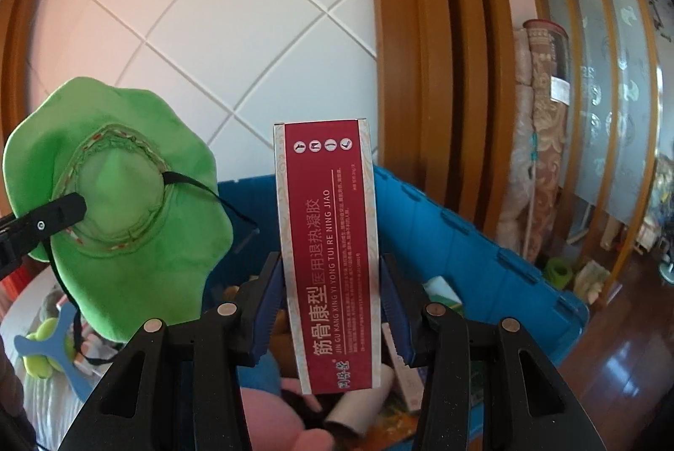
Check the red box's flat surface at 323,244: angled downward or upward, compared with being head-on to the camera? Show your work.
Normal (right, down, forward): x=0.05, y=0.12, z=-0.99
Result: down
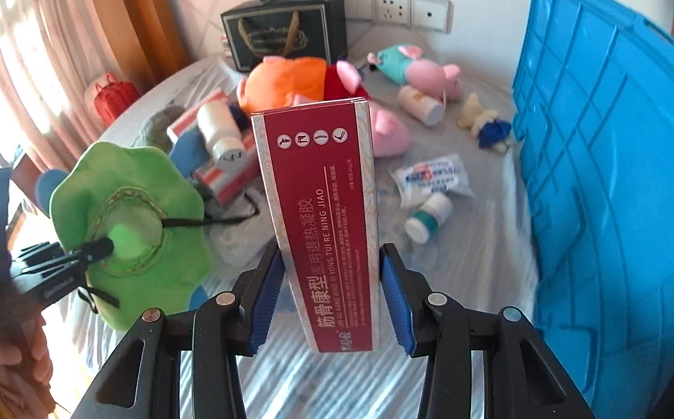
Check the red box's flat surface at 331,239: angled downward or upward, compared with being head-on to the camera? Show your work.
Normal (right, down, forward): x=0.03, y=0.36, z=-0.93
Result: down
